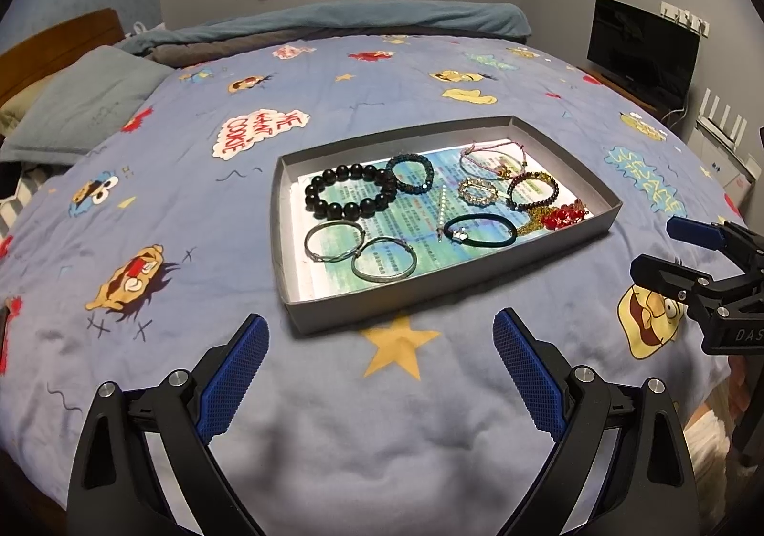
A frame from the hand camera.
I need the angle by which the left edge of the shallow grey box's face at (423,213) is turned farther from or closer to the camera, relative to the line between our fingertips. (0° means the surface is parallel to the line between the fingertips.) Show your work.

Normal (right, down, forward): (-0.06, -0.61, -0.79)
Line between the fingertips: (1.00, 0.00, 0.01)
Result: farther from the camera by 4°

